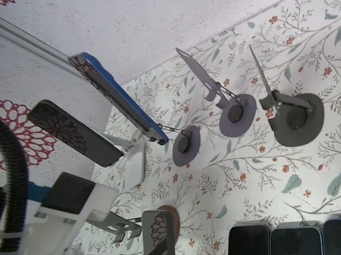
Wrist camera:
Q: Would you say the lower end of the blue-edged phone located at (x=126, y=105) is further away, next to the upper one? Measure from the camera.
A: Yes
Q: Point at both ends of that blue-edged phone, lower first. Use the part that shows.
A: (x=165, y=144) and (x=75, y=53)
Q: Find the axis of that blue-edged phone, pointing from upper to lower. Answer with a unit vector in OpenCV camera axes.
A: [0.62, 0.72, 0.32]
